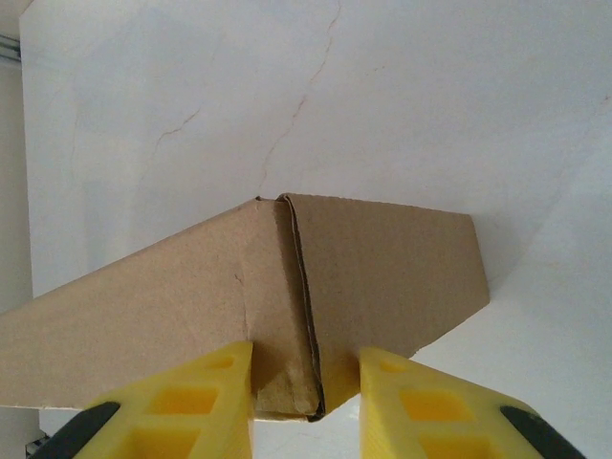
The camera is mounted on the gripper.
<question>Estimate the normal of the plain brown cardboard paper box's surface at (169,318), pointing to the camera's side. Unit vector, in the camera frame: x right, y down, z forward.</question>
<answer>(-0.62, -0.01, -0.79)</answer>
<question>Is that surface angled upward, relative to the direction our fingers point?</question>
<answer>Yes</answer>
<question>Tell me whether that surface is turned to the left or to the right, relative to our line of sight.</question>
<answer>To the left</answer>
